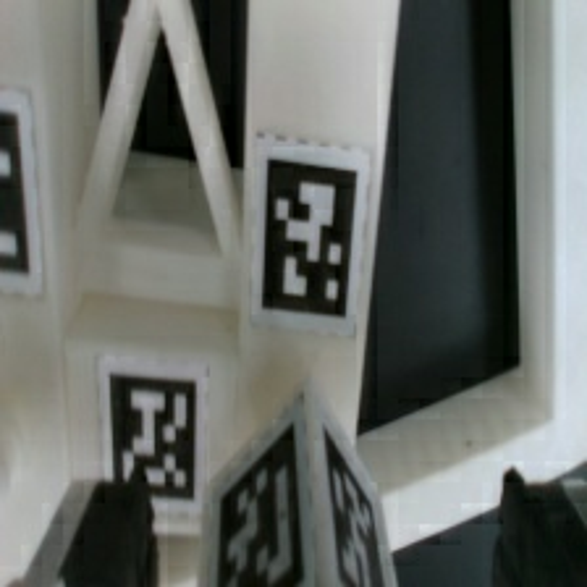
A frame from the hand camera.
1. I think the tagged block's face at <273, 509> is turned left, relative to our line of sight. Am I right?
yep
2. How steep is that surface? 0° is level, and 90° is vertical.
80 deg
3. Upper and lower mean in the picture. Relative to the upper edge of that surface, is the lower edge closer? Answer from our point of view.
yep
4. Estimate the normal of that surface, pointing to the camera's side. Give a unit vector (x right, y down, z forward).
[-0.57, -0.63, -0.52]
